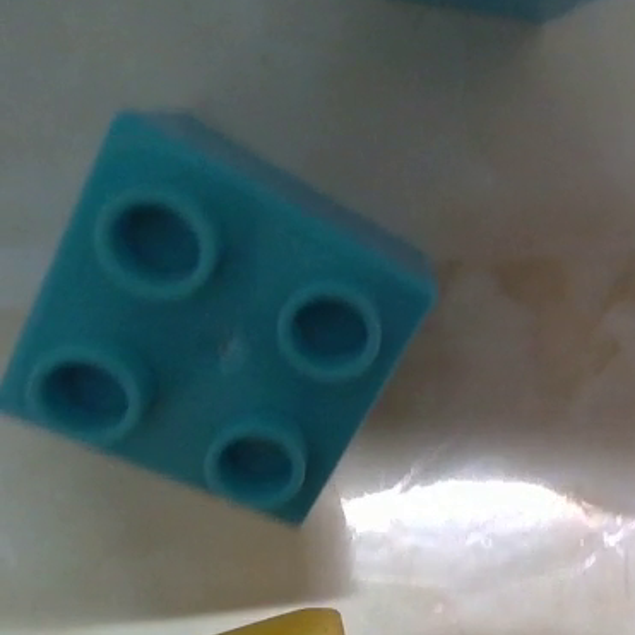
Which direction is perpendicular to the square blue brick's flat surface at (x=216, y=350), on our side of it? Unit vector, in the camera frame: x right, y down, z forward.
x=-0.11, y=0.27, z=-0.96
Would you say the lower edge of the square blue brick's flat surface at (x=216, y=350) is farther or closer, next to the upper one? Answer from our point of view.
Farther
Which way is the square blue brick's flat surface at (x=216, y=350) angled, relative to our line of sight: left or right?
Left
